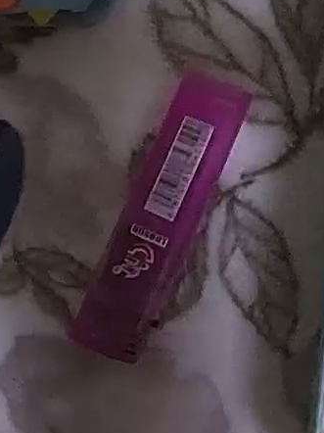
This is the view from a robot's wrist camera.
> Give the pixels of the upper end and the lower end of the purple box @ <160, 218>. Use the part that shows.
<210, 74> and <107, 358>
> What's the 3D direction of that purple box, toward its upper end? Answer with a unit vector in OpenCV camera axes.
[0.33, -0.94, -0.11]
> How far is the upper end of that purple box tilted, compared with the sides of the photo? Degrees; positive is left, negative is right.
-20
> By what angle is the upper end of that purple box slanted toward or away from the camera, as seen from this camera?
Toward the camera by 7°.
